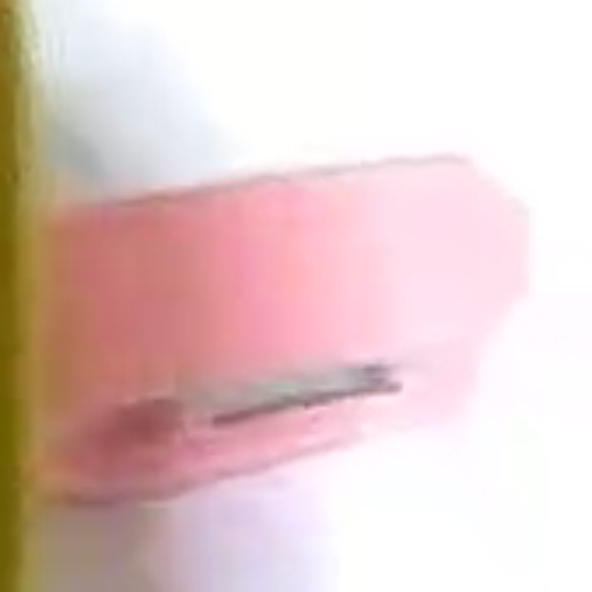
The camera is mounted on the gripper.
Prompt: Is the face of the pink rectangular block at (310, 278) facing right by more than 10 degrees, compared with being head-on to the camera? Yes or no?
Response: yes

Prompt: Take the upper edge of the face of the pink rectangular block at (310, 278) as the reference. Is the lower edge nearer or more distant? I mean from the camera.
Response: nearer

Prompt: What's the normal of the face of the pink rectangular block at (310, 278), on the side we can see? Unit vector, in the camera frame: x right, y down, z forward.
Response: [0.30, -0.42, -0.86]

